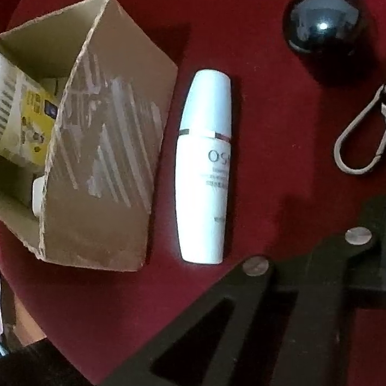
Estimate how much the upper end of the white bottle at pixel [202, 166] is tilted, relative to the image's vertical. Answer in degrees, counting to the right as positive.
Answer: 4
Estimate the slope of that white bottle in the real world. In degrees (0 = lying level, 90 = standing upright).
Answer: 0°.
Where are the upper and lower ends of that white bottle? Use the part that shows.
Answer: [214, 70] and [201, 263]
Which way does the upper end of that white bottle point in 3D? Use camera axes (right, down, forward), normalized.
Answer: (0.10, -0.99, 0.07)
